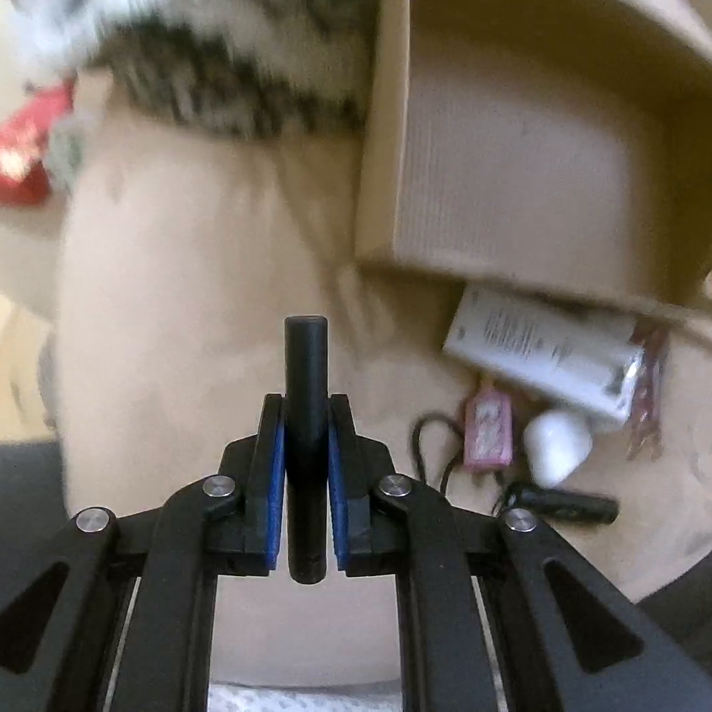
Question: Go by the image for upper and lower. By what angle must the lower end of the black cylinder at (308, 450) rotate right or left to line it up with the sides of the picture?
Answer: 0 degrees

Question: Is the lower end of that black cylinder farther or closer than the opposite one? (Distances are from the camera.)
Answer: Farther

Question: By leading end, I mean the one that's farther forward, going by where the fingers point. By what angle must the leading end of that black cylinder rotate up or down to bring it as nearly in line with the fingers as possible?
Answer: Turn it 74 degrees down

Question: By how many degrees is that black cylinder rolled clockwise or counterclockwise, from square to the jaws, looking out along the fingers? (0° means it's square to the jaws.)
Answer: 1 degree counterclockwise

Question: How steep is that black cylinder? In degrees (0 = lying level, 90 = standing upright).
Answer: 16 degrees

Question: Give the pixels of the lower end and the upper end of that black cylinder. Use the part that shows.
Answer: (308, 583) and (307, 316)

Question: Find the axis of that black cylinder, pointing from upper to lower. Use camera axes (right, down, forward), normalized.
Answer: [0.00, 0.99, 0.13]

